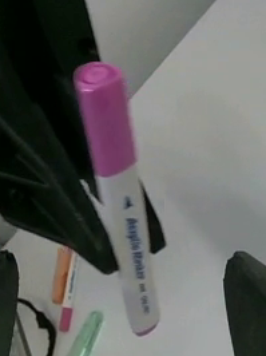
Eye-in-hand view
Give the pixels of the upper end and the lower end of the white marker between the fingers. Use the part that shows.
(97, 62) and (148, 334)
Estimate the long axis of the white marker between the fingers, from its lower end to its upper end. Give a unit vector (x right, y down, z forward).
[-0.12, -0.73, -0.67]
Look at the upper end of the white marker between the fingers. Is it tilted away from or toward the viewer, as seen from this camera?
toward the viewer
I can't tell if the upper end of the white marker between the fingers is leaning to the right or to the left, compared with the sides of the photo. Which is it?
to the left
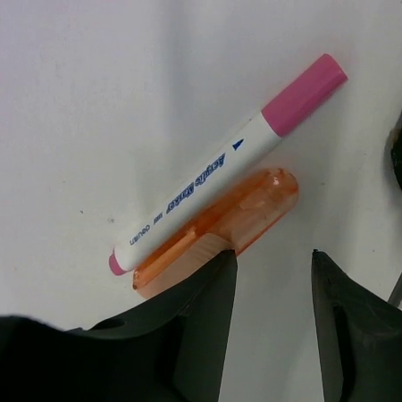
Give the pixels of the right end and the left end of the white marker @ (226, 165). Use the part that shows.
(337, 64) and (111, 270)
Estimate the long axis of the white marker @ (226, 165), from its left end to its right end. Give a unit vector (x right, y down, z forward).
[0.67, -0.62, -0.41]
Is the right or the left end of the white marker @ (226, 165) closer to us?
the right end
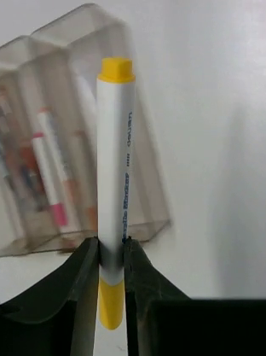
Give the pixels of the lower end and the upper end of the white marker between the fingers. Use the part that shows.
(112, 329) and (115, 57)
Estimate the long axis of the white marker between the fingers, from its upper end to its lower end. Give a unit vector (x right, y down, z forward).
[-0.04, 0.89, 0.44]
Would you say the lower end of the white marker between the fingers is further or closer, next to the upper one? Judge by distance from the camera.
further
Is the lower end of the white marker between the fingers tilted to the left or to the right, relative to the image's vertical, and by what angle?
to the left by 1°
